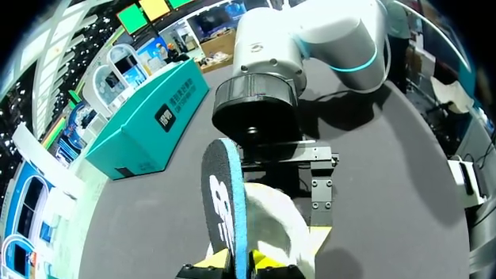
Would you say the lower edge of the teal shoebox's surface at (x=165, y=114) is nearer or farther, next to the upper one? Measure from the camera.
nearer
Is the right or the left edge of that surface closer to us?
left
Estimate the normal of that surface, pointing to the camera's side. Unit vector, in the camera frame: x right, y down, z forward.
x=0.94, y=-0.12, z=-0.32
